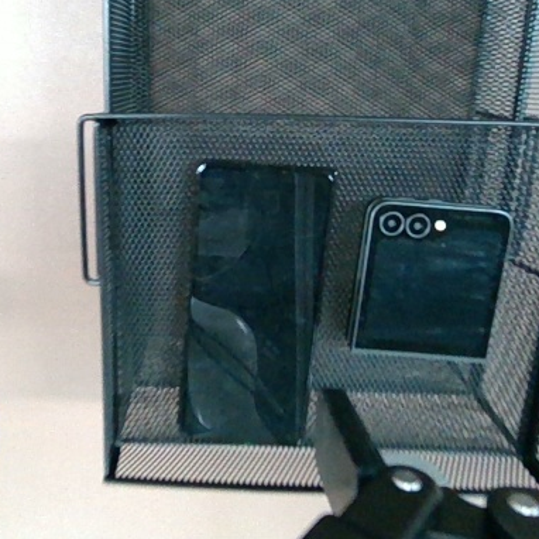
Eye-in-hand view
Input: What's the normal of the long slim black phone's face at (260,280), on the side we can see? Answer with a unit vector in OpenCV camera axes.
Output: (0.06, 0.30, -0.95)
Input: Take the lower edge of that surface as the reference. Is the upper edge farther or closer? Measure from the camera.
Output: closer
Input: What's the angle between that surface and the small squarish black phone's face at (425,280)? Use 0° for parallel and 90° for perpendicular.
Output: 1°
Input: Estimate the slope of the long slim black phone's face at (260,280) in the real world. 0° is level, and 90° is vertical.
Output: 3°
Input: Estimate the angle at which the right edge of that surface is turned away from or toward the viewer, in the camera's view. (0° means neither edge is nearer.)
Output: 2° away
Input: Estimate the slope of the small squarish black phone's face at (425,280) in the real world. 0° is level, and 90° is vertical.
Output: 2°
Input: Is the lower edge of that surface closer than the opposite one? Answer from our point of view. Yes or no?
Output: no
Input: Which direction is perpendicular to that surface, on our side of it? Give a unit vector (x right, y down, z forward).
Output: (0.06, 0.32, -0.94)
